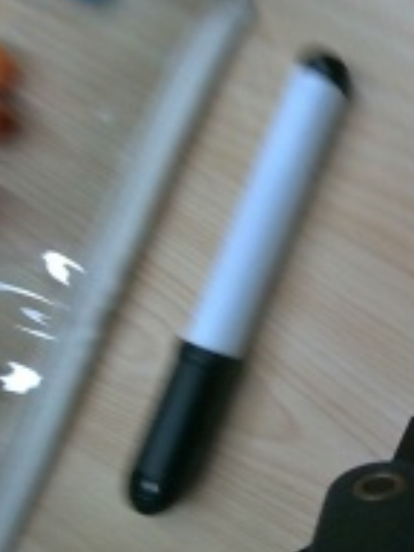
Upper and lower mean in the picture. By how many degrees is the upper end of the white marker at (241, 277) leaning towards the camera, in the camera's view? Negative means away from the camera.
2
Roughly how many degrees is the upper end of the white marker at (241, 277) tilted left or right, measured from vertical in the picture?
22° right.
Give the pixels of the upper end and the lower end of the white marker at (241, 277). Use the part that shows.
(329, 55) and (148, 513)
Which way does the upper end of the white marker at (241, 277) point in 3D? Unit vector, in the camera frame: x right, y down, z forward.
[0.35, -0.94, -0.04]
